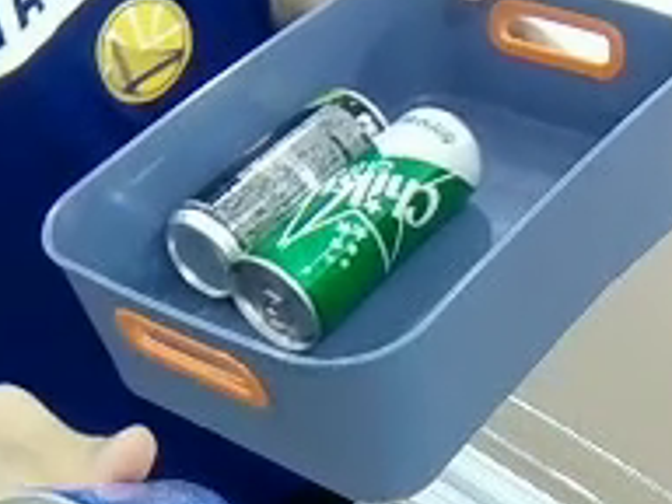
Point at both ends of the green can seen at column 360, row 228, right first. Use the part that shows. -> column 468, row 129 and column 256, row 330
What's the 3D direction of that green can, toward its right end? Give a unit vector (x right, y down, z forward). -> (0.63, -0.62, 0.48)
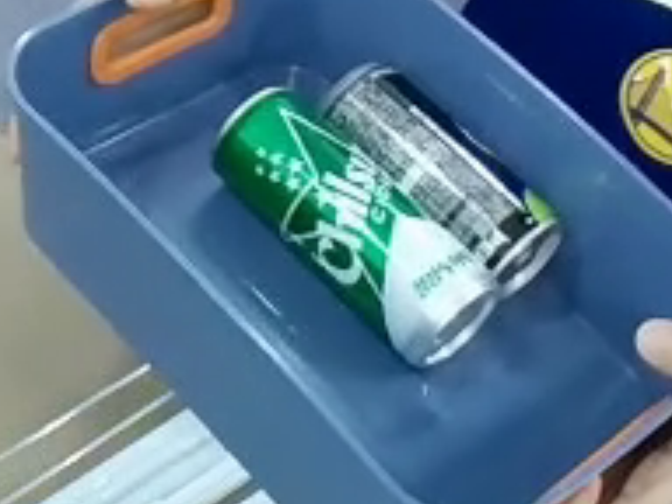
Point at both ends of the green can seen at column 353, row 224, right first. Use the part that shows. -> column 471, row 337 and column 231, row 114
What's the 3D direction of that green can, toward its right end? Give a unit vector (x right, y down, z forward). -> (0.67, 0.65, -0.35)
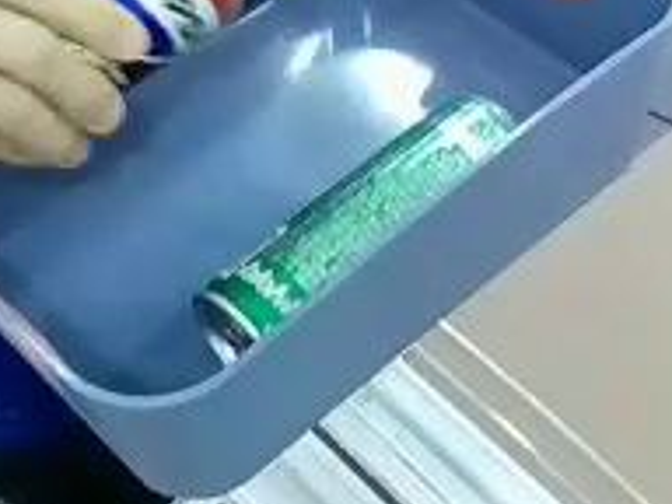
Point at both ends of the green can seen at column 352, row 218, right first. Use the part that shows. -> column 501, row 104 and column 205, row 336
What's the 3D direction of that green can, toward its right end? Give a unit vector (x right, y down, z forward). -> (0.73, -0.59, 0.34)
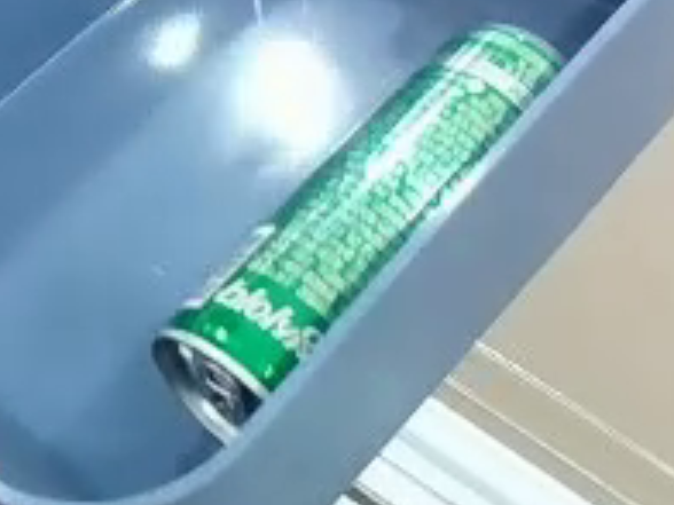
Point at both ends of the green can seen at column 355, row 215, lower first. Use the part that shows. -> column 182, row 403 and column 530, row 29
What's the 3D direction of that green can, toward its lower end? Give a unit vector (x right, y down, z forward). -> (-0.61, 0.67, -0.43)
